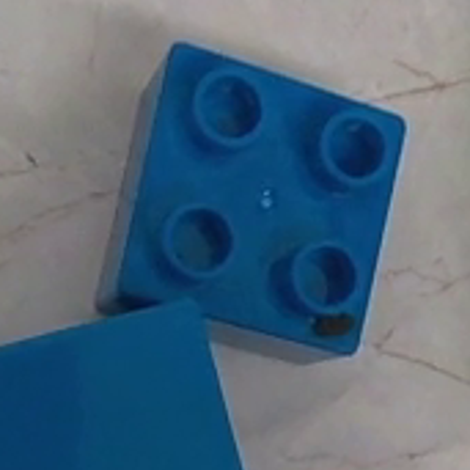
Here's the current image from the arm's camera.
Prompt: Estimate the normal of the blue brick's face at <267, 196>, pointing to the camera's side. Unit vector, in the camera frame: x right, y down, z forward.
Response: (0.23, -0.18, -0.96)

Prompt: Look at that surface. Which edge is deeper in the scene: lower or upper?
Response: The upper edge.

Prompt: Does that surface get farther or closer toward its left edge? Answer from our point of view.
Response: Closer.

